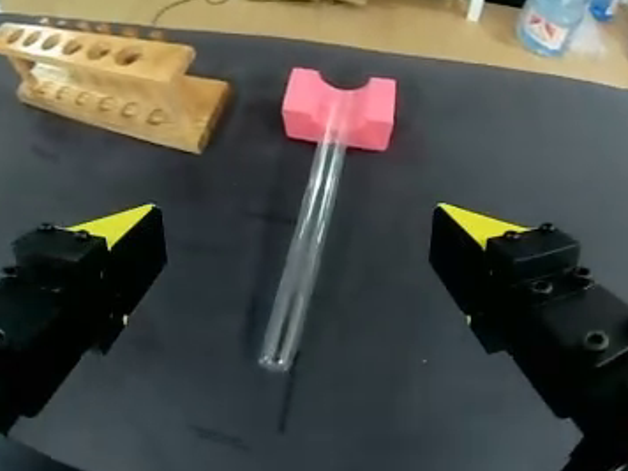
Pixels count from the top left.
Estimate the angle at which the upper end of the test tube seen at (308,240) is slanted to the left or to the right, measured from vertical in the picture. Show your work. Ends: upper (340,106); lower (272,371)
Result: right by 14°
